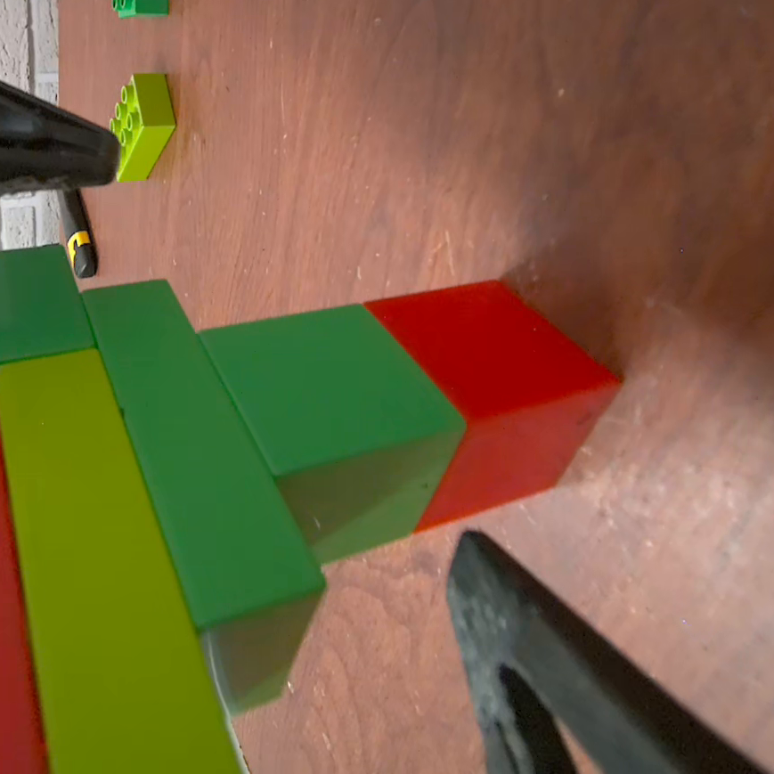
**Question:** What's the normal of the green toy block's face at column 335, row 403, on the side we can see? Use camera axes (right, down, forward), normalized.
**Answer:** (0.29, -0.72, -0.63)

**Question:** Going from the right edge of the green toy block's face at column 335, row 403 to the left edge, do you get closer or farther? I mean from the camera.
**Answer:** Closer.

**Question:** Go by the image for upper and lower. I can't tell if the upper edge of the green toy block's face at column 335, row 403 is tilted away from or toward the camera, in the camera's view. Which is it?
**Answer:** Away.

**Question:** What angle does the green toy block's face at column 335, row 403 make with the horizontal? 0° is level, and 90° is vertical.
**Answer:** 89 degrees.

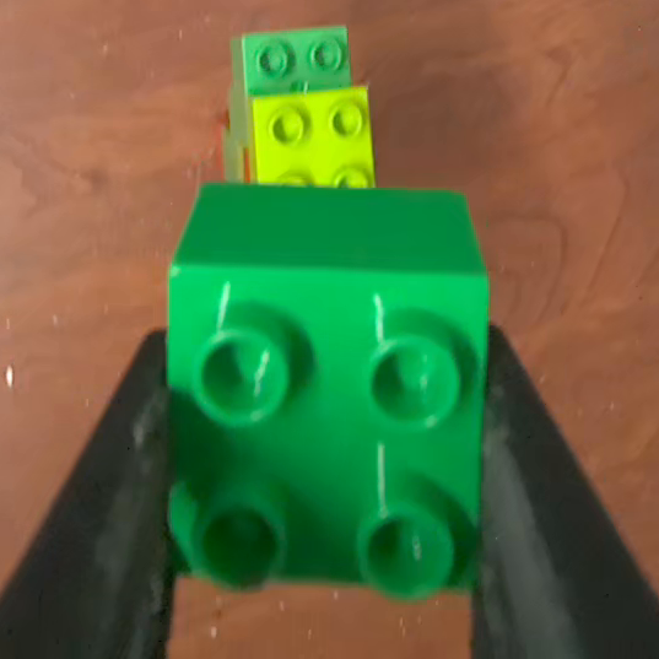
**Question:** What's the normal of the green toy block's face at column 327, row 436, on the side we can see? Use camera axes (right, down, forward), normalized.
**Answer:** (-0.03, 0.43, -0.90)

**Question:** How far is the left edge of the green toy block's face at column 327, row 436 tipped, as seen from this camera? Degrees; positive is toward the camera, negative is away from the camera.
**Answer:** -2

